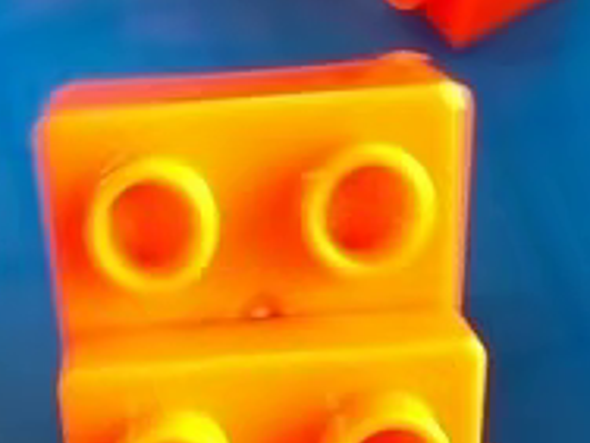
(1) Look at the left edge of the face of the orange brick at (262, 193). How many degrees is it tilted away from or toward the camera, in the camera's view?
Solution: toward by 4°
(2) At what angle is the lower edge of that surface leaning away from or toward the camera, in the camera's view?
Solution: away by 5°
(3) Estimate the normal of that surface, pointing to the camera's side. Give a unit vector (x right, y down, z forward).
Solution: x=0.10, y=0.10, z=-0.99
